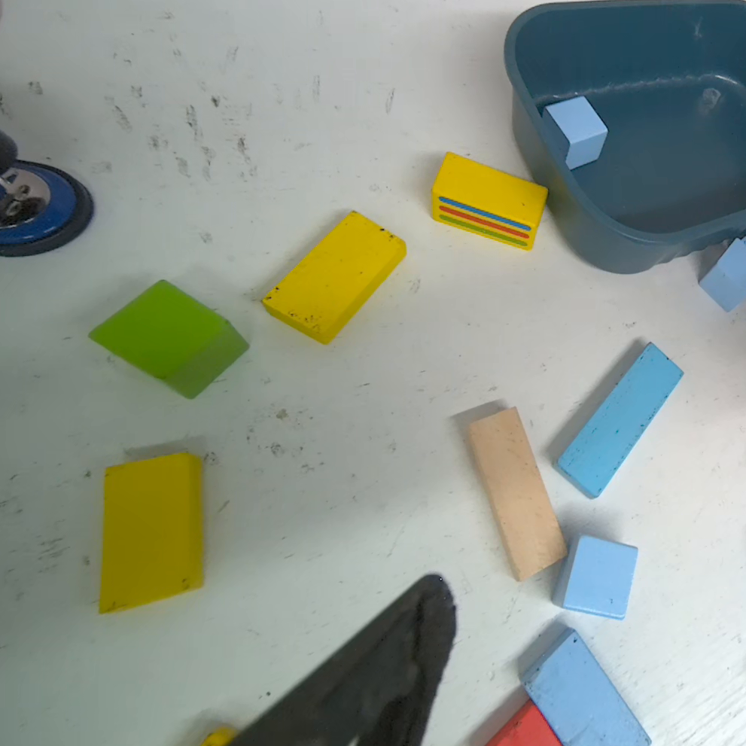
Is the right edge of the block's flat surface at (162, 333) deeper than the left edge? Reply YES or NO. NO
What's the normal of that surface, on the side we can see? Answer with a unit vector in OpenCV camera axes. [-0.10, -0.27, -0.96]
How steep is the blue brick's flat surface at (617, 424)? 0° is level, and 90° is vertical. 1°
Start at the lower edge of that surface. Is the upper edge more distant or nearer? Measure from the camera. More distant
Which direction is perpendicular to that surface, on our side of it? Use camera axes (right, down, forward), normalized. [-0.13, -0.30, -0.95]
